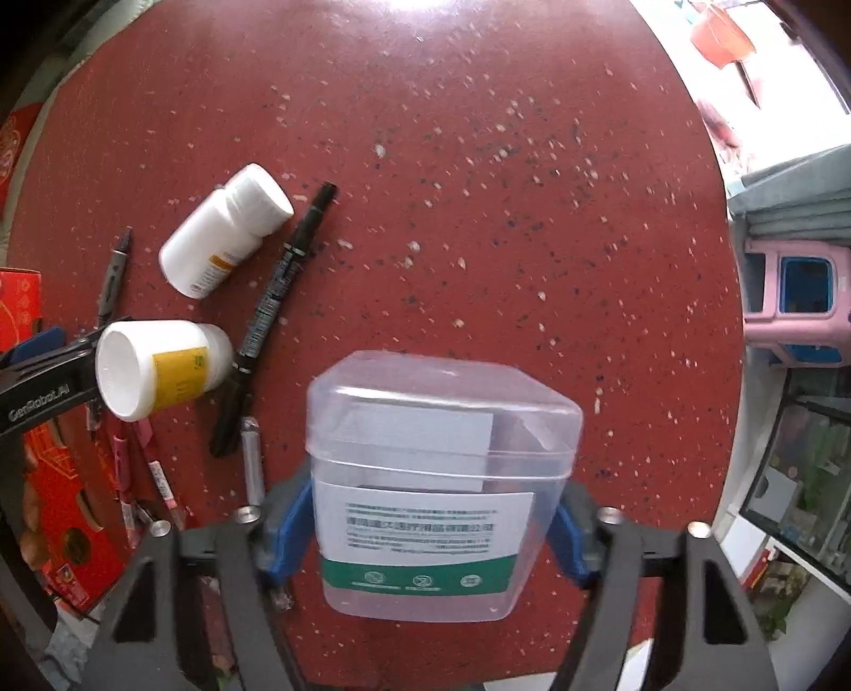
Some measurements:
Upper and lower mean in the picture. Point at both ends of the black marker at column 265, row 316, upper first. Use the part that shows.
column 333, row 184 and column 218, row 457
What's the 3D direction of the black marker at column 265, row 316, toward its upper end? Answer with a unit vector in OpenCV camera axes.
(0.46, -0.89, -0.05)
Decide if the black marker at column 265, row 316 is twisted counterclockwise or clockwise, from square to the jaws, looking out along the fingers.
clockwise
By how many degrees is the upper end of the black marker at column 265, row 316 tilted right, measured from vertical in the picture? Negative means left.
23
